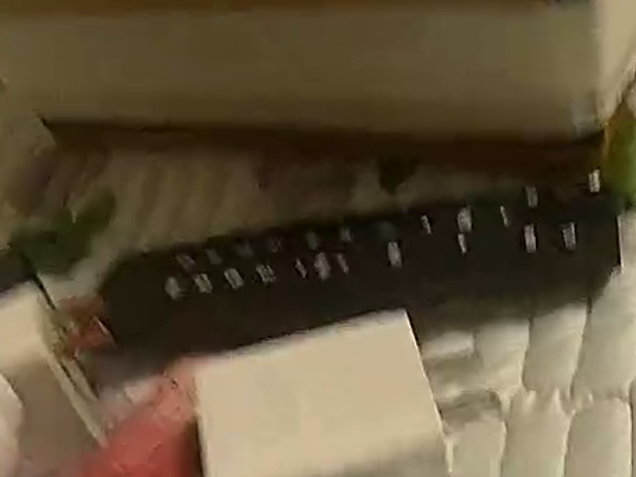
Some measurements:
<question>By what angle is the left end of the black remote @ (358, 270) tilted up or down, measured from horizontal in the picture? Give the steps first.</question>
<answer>Ends: left (101, 320); right (619, 235)
Result: down by 9°</answer>
